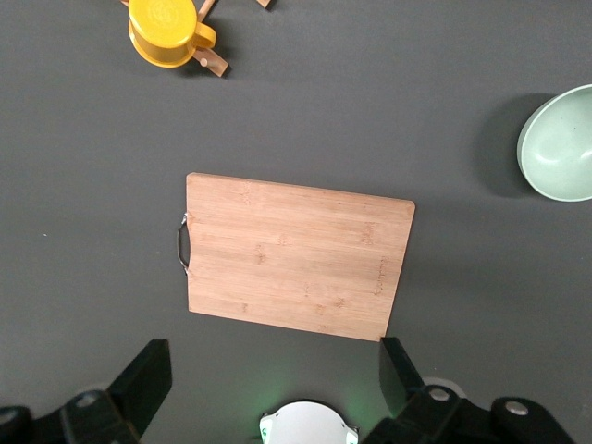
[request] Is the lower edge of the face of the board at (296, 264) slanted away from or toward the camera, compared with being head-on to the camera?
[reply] Away from the camera.
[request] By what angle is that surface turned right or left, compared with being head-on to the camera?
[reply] 8 degrees left.
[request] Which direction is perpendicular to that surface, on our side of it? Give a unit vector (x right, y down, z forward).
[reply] (-0.13, 0.34, -0.93)
